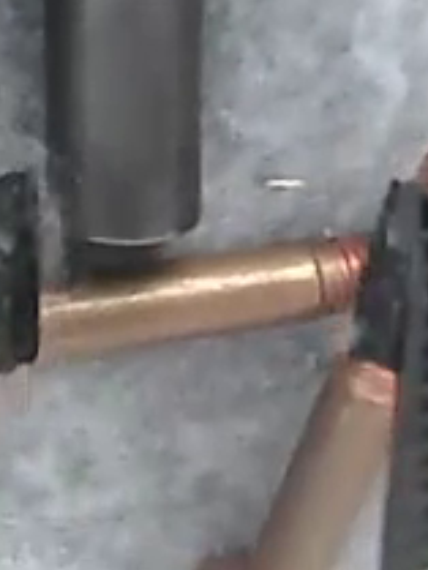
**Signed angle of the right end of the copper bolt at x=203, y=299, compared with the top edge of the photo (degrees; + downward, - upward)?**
-12

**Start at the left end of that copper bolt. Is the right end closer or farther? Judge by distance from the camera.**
Farther.

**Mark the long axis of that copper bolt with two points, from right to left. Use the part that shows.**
x=372, y=265 and x=35, y=333

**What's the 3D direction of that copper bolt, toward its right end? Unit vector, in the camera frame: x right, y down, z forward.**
[0.97, -0.20, 0.17]

